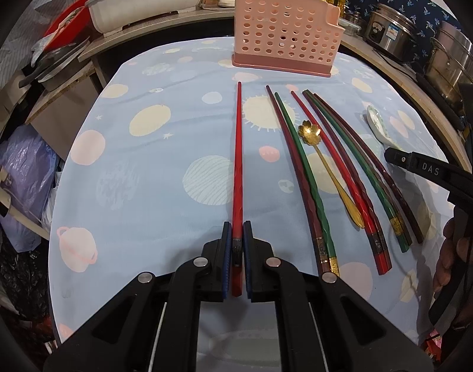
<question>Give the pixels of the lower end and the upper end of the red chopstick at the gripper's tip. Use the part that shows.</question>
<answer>x=236, y=296 and x=239, y=81</answer>
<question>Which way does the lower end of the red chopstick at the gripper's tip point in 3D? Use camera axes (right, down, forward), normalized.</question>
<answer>x=-0.02, y=0.86, z=-0.51</answer>
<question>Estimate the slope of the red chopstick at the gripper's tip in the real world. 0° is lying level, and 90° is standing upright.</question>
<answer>2 degrees.</answer>
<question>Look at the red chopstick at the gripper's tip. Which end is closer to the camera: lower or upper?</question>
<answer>Lower.</answer>
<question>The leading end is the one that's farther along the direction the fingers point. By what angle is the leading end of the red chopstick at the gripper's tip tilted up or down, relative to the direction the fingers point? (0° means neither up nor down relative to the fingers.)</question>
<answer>42 degrees up.</answer>
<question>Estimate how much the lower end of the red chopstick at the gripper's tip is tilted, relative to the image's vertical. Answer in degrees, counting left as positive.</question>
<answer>1</answer>
